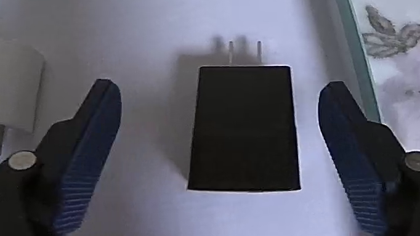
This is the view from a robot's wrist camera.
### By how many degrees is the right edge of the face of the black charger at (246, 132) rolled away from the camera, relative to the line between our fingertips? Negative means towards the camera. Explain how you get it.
Normal (right, down, forward): x=-0.12, y=-0.22, z=-0.97
Line between the fingertips: x=1.00, y=0.00, z=-0.01
Result: -6

